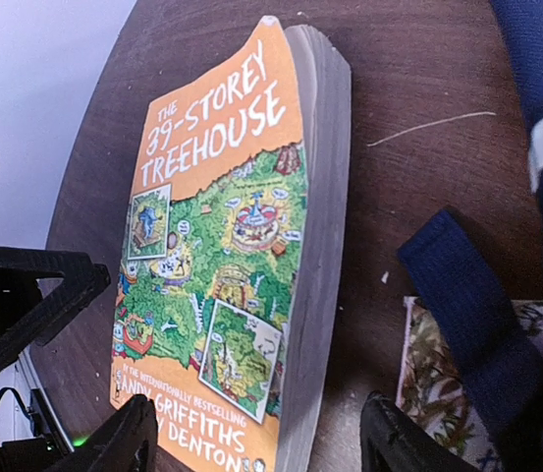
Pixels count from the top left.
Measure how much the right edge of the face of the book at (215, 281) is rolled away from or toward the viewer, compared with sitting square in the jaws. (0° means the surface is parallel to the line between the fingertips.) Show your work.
Normal (right, down, forward): [-0.62, -0.12, -0.77]
Line between the fingertips: [1.00, -0.02, 0.05]
Result: toward the viewer by 41 degrees
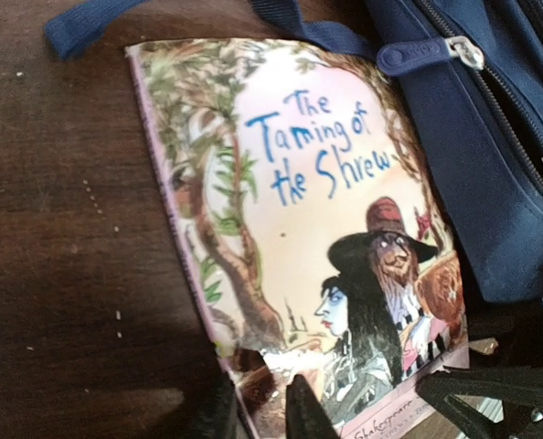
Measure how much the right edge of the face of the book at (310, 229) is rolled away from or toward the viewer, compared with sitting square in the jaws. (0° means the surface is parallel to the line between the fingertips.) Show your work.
Normal (right, down, forward): [0.46, -0.07, -0.89]
Line between the fingertips: [1.00, 0.00, 0.03]
Result: away from the viewer by 25 degrees
